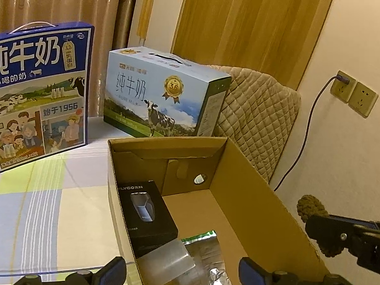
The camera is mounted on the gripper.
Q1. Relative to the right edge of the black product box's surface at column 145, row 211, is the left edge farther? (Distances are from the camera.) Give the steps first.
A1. Normal (right, down, forward): (0.21, -0.91, -0.35)
Result: no

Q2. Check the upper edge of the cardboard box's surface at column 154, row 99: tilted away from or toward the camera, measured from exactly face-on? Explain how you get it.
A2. Normal (right, down, forward): (-0.49, 0.33, -0.81)
Result: toward

